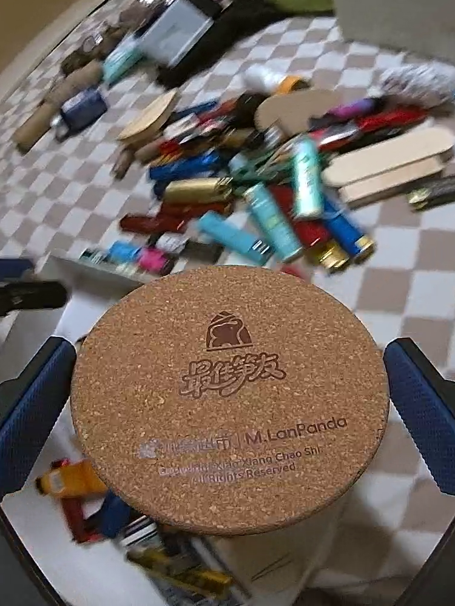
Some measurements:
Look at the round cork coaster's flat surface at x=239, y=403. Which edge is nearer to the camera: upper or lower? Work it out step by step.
Normal (right, down, forward): x=-0.02, y=-0.56, z=-0.83
Result: Lower
